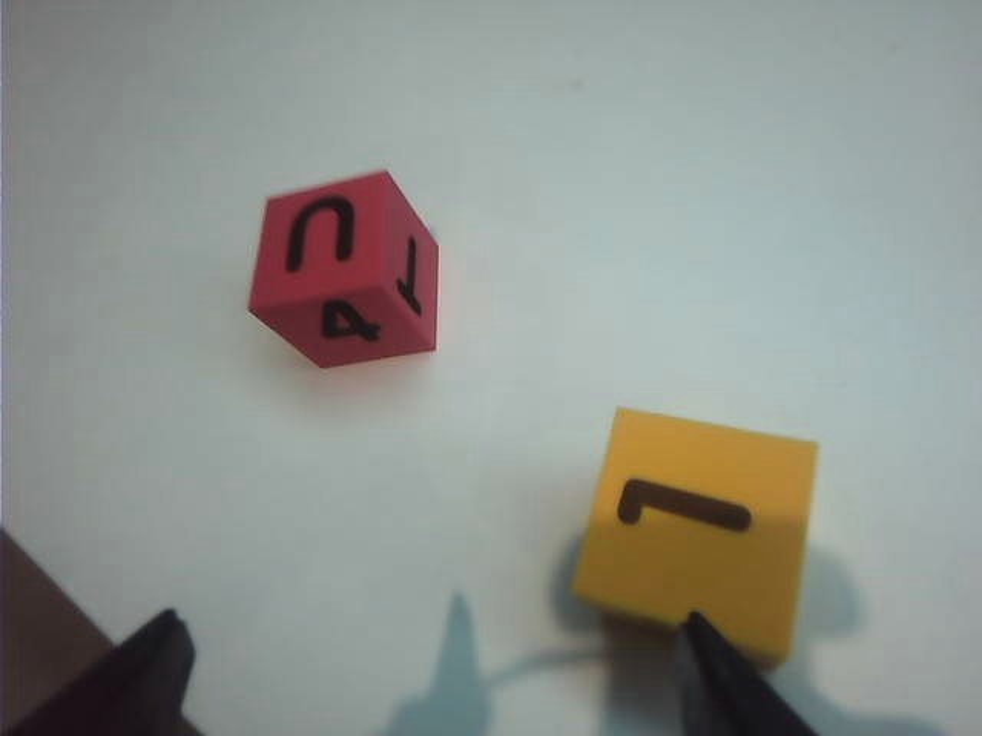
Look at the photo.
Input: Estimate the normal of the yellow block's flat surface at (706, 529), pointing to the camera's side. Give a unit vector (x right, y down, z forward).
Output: x=-0.30, y=-0.43, z=-0.85
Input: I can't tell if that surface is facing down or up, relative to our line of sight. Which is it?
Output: up
